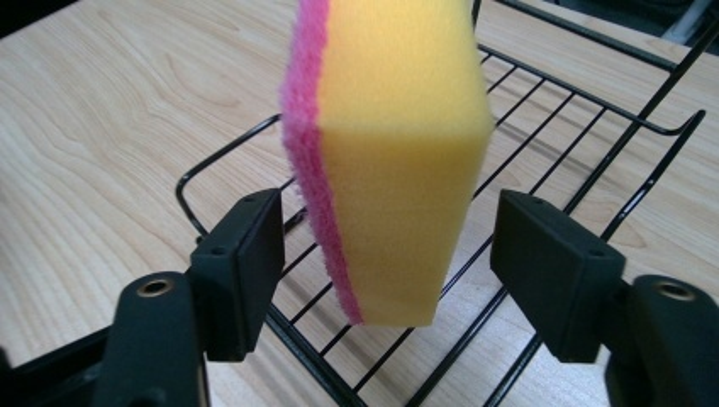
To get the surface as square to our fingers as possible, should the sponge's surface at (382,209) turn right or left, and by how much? Turn it right by 8 degrees.
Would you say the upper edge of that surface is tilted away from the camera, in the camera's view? No.
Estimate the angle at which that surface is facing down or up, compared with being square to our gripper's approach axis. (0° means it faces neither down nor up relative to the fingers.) Down by 39 degrees.
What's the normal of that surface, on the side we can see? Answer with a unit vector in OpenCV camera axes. x=-0.11, y=0.84, z=-0.54
